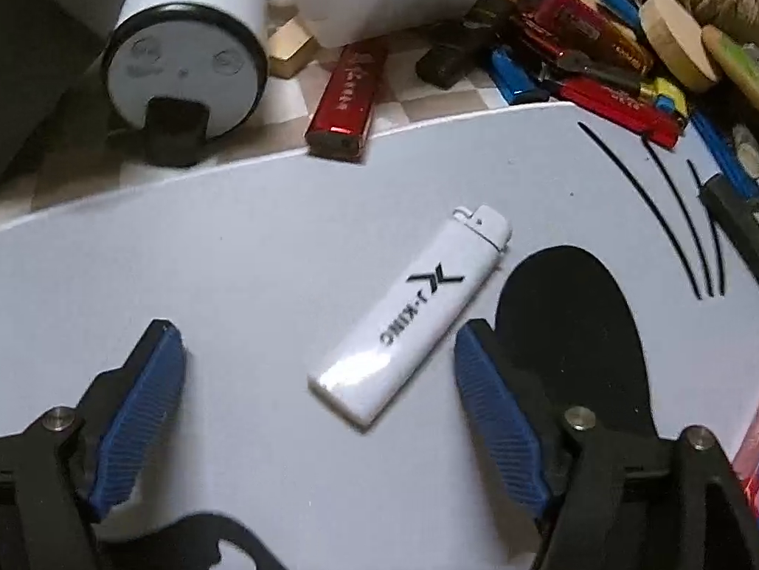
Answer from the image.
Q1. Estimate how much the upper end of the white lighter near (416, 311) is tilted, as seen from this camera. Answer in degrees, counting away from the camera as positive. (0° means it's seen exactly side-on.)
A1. 24

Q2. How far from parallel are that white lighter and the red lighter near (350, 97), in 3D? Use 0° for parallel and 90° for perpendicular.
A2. 28 degrees

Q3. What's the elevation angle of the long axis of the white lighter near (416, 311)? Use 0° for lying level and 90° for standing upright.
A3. 4 degrees

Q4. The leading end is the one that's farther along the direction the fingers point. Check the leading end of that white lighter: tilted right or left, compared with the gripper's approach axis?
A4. right

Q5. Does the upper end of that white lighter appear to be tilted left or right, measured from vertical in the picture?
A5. right

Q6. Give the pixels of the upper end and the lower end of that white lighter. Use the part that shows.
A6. (494, 209) and (332, 408)

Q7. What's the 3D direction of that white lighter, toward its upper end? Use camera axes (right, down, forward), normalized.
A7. x=0.62, y=-0.70, z=0.36

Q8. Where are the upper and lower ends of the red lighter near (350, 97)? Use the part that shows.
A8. (372, 34) and (328, 160)

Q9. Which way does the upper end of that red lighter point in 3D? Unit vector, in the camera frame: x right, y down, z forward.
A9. x=0.18, y=-0.85, z=0.49

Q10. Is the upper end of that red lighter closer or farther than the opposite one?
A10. farther

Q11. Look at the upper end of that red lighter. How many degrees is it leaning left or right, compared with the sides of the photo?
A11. right by 19 degrees

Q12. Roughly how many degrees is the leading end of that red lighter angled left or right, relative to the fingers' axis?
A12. right by 19 degrees

